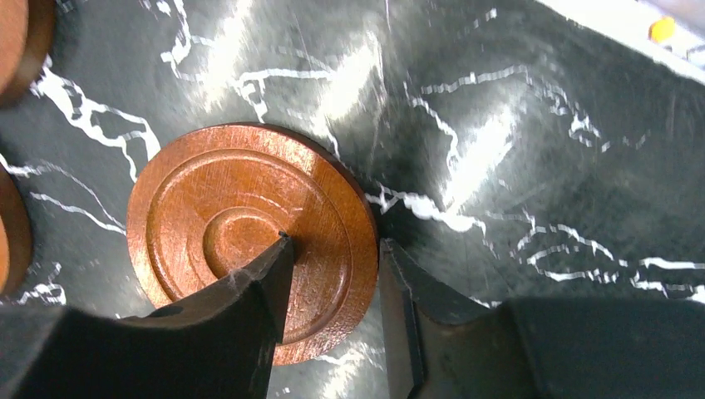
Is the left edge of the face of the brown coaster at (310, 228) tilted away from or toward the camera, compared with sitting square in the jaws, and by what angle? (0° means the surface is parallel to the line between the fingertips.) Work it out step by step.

Normal (right, down, forward): [-0.16, 0.21, -0.96]
Line between the fingertips: [1.00, -0.01, 0.01]
Result: 10 degrees away

